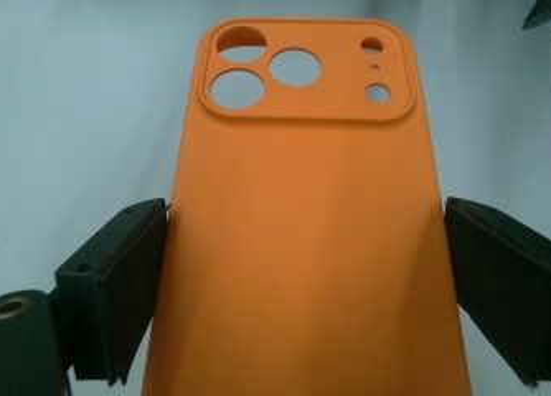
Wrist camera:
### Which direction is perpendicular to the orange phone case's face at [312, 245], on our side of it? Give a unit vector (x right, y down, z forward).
(0.01, -0.38, -0.93)

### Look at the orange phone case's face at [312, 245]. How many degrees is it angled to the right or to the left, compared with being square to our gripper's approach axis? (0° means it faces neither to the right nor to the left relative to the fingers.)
1 deg left

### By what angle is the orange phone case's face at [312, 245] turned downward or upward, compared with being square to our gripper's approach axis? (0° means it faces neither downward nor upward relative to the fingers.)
40 deg up

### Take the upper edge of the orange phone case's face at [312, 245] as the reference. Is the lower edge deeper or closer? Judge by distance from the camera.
Closer

